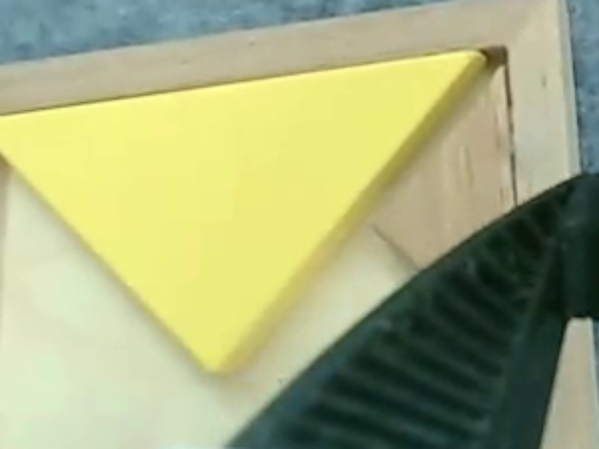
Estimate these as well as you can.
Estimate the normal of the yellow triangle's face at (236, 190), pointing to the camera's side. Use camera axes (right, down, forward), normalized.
[-0.51, -0.06, -0.86]
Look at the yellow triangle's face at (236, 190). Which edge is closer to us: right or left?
right
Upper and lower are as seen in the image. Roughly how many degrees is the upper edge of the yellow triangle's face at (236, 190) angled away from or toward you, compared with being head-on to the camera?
6° away
